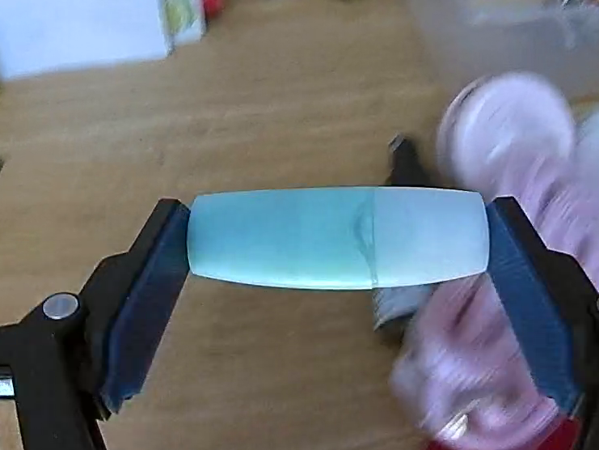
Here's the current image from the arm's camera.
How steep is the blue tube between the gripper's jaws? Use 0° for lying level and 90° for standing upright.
7 deg

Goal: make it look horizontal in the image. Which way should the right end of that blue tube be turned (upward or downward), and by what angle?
0 deg

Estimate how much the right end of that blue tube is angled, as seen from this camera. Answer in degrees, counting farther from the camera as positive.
-6

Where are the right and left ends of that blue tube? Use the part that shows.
(490, 235) and (179, 236)

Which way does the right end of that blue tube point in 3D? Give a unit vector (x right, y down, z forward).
[0.99, 0.00, -0.17]

